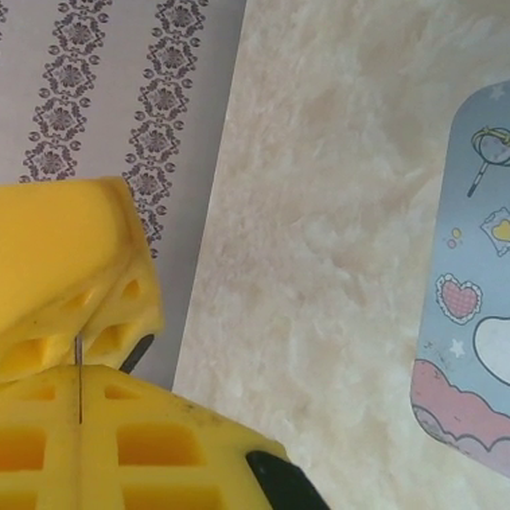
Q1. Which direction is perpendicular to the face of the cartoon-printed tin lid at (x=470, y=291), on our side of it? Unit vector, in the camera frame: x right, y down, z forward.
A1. (-0.88, -0.18, -0.44)

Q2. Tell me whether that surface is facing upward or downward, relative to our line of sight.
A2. up

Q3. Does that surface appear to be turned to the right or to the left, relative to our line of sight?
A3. left

